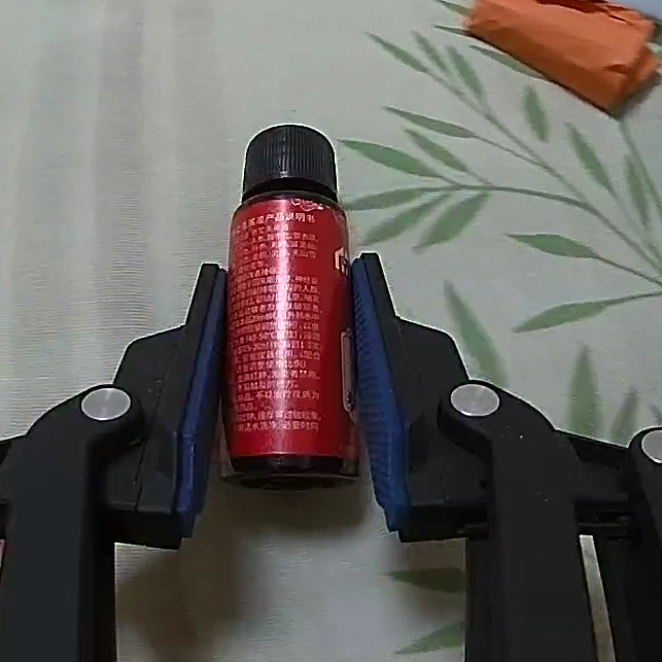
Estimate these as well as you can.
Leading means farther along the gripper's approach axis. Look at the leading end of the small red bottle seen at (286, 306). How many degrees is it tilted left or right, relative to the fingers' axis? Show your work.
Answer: Ends: upper (283, 125); lower (289, 486)
Axis, lower to upper (right, down, forward): x=-0.05, y=-0.91, z=0.40
Fingers: x=-0.07, y=-0.56, z=0.83
Result: 1° left.
